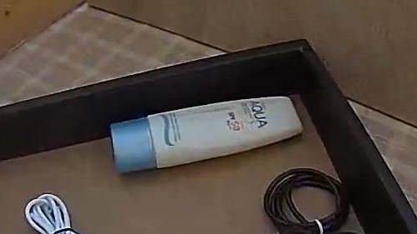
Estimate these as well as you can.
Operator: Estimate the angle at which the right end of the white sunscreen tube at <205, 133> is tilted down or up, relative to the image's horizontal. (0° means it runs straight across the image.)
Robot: Up by 12°
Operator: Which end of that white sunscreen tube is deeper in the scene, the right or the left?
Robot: The right end
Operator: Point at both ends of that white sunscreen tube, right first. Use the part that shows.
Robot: <299, 113> and <110, 153>
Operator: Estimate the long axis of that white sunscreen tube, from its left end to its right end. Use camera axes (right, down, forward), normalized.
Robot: (0.97, -0.20, 0.17)
